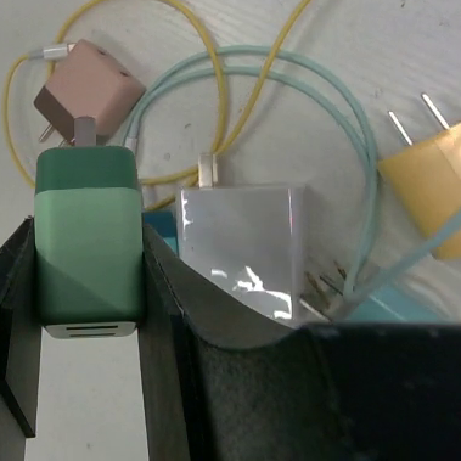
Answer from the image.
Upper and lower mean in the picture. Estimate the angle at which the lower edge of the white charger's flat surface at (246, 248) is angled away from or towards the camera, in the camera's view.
10° away from the camera
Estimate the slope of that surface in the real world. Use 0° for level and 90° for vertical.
3°
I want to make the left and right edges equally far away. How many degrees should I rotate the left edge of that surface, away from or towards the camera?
turn it 11° towards the camera
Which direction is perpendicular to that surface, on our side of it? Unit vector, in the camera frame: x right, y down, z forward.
x=-0.21, y=0.13, z=-0.97
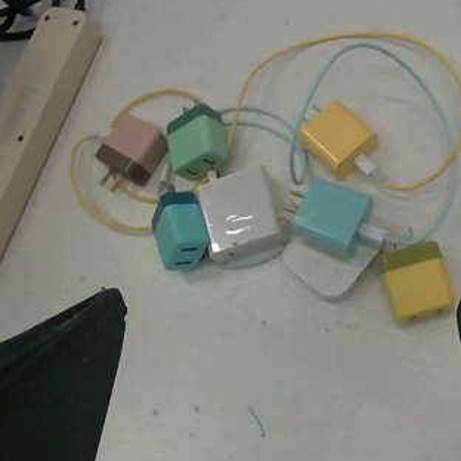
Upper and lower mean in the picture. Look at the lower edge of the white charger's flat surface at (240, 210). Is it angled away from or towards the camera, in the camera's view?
towards the camera
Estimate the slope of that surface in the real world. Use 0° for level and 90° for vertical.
2°
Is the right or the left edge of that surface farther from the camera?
the left edge
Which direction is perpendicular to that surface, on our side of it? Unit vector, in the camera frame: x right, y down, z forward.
x=-0.29, y=-0.31, z=-0.91
